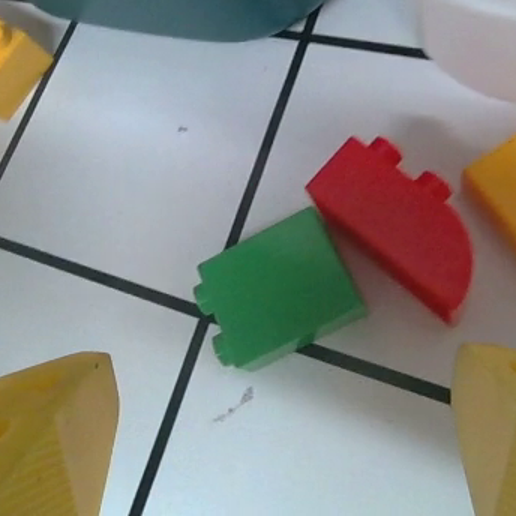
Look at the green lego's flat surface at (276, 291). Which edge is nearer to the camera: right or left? right
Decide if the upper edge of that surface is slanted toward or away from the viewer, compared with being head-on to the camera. away
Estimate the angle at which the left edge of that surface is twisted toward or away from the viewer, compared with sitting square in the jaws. 15° away
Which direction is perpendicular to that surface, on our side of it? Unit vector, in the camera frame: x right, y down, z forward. x=-0.29, y=-0.21, z=-0.93
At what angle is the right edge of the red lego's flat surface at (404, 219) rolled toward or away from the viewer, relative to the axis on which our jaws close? 14° toward
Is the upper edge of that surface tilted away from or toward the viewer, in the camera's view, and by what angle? 18° away
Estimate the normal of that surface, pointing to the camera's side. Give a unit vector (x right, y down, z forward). x=-0.28, y=-0.24, z=-0.93
